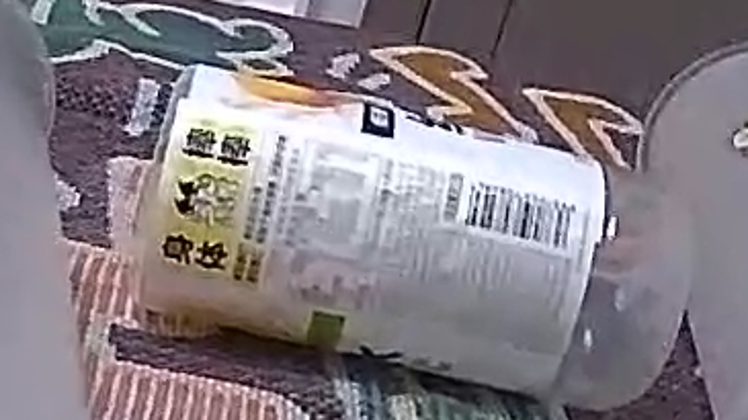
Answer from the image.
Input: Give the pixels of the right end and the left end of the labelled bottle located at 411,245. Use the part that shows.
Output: 684,313 and 137,182
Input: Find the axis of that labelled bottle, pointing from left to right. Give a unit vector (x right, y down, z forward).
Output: [0.97, 0.23, 0.10]
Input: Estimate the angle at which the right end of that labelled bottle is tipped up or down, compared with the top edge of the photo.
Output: 14° down
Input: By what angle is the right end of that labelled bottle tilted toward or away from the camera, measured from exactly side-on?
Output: 7° away
